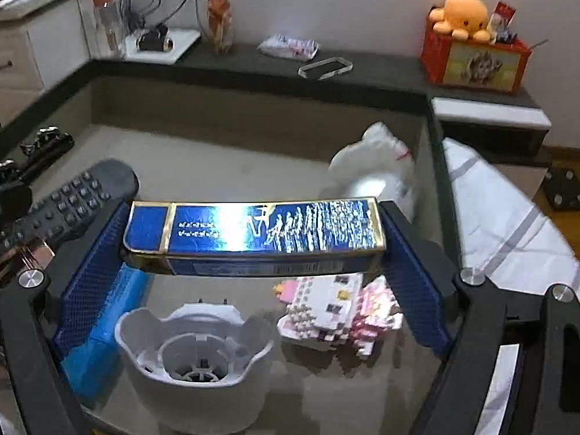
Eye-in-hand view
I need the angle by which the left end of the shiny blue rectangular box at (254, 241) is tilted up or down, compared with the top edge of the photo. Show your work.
Ends: left (123, 237); right (386, 234)
Result: down by 1°
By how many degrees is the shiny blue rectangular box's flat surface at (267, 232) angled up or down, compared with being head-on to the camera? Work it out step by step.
Normal (right, down, forward): x=0.06, y=-0.46, z=-0.89
Result: up by 25°
